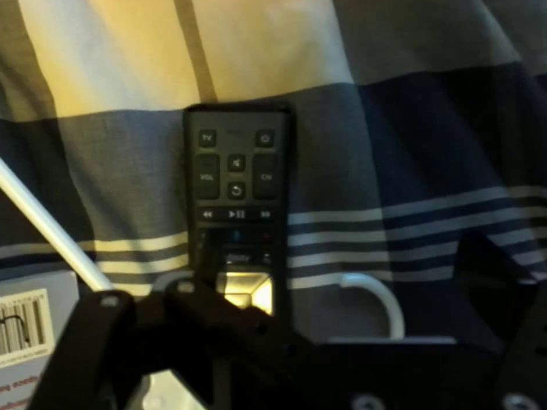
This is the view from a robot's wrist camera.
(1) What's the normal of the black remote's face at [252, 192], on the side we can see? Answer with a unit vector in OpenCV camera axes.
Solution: [0.05, 0.01, -1.00]
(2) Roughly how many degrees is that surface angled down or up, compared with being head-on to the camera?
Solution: Up by 1°.
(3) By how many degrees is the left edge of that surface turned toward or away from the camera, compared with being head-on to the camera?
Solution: 0°.
